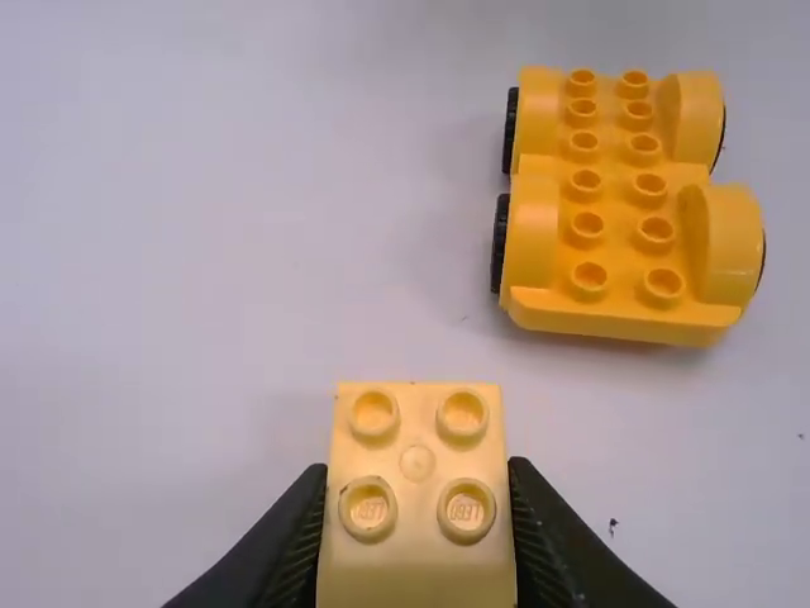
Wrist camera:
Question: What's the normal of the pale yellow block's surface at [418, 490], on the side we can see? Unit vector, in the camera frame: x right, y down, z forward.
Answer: x=-0.07, y=-0.54, z=-0.84

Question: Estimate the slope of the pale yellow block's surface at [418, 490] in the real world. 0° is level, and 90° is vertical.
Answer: 3 degrees

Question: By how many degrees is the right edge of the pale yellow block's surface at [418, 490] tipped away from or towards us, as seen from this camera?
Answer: Towards by 2 degrees

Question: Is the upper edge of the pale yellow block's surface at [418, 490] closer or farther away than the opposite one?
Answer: Farther away

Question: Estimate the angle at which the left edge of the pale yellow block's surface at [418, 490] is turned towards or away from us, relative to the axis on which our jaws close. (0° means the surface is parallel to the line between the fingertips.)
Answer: Away by 2 degrees

